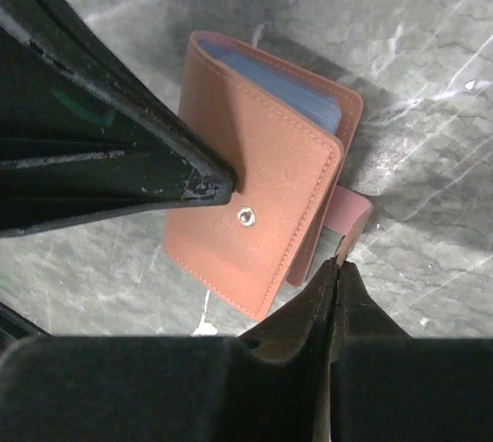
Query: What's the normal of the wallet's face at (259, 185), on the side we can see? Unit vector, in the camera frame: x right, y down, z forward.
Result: (-0.63, 0.38, -0.68)
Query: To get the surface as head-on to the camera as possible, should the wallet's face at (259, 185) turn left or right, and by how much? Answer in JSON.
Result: {"turn": "right", "degrees": 40}
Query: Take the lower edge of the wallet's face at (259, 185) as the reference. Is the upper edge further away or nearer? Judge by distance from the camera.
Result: nearer
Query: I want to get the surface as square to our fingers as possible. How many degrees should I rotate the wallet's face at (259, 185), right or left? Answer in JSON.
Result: {"turn": "right", "degrees": 27}
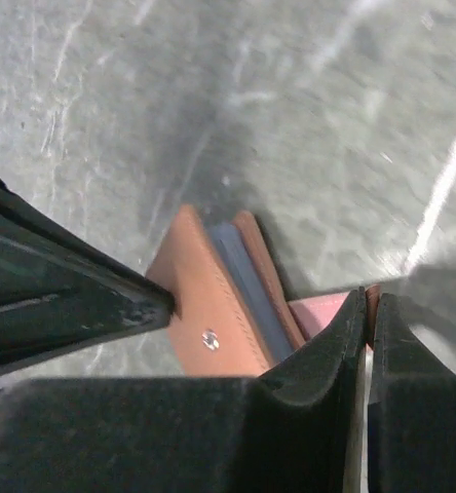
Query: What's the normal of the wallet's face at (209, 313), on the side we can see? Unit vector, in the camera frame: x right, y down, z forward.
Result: (-0.83, 0.16, -0.53)
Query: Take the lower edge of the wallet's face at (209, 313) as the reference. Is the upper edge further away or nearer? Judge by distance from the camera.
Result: nearer
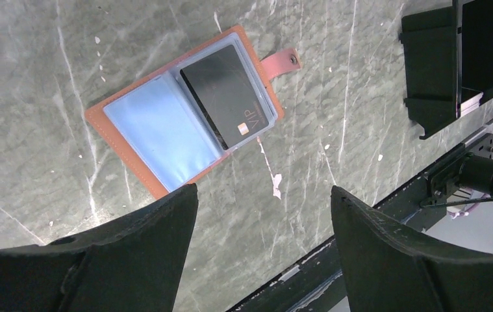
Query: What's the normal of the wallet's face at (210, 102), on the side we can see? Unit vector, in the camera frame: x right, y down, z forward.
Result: (0.33, 0.28, -0.90)
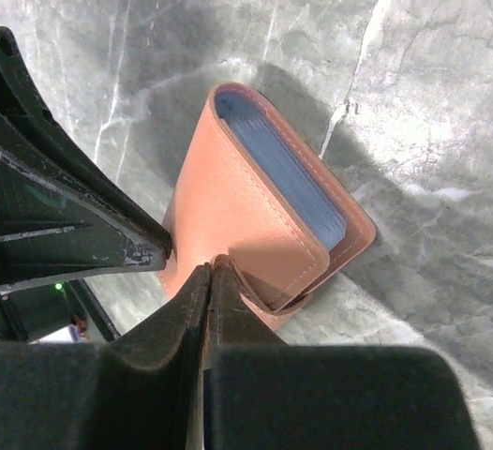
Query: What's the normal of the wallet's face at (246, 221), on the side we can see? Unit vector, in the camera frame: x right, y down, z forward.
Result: (-0.73, 0.25, -0.63)
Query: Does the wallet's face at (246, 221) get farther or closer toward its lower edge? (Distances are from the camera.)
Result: farther
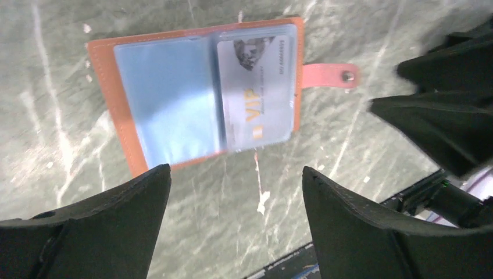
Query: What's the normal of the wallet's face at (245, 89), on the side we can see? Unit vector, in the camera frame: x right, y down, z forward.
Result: (0.32, 0.45, -0.83)
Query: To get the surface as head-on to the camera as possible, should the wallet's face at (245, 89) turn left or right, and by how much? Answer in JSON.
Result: {"turn": "left", "degrees": 19}
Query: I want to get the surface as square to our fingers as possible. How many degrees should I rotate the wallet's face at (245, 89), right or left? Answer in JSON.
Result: {"turn": "left", "degrees": 20}
